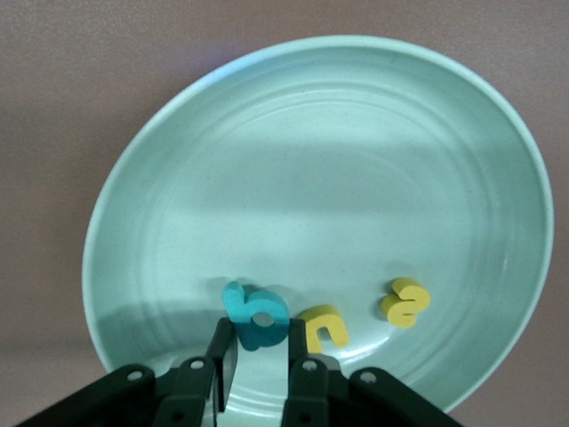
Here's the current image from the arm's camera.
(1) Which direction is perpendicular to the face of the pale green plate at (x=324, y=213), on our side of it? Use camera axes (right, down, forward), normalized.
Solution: (0.13, 0.33, -0.93)
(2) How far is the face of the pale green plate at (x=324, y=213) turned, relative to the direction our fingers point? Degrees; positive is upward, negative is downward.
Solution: -13
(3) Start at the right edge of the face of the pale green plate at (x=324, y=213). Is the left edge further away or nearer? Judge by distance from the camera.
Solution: nearer
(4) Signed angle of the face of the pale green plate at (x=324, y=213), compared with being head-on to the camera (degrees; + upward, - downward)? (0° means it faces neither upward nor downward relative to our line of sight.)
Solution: -20
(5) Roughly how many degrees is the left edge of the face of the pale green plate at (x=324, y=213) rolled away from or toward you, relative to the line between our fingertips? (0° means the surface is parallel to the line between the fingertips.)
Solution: 7 degrees toward me
